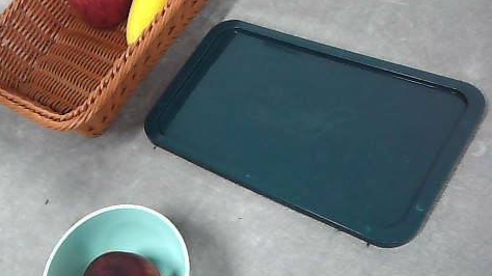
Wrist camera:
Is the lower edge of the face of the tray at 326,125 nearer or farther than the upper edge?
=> Nearer.
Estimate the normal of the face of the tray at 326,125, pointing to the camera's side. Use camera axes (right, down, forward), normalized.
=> [-0.15, -0.57, -0.81]
